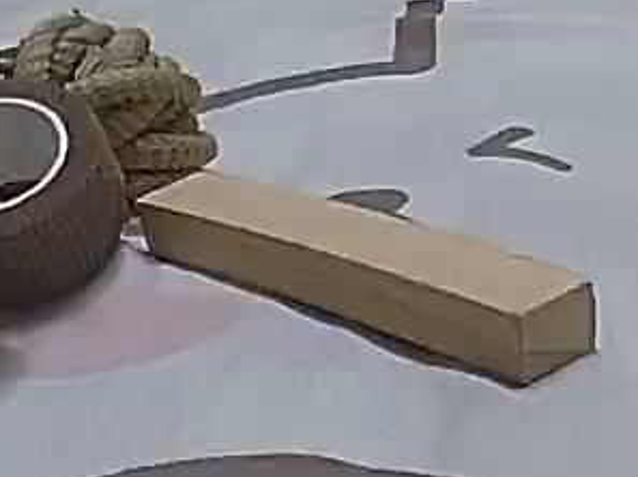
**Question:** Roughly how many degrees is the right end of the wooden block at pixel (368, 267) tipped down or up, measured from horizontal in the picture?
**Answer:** Down by 18 deg

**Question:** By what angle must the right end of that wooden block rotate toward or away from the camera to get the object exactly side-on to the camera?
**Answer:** Turn it away from the camera by 45 deg

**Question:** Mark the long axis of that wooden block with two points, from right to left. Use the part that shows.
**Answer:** (591, 348) and (139, 200)

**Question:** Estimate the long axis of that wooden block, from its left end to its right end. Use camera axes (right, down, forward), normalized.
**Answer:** [0.66, 0.20, -0.72]

